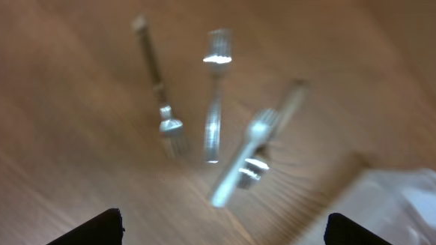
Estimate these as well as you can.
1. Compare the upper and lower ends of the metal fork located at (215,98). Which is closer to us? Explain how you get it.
Ends: lower (210,162); upper (220,28)
Axis, upper to lower (right, down, forward): [-0.07, 0.99, -0.07]
Result: Lower
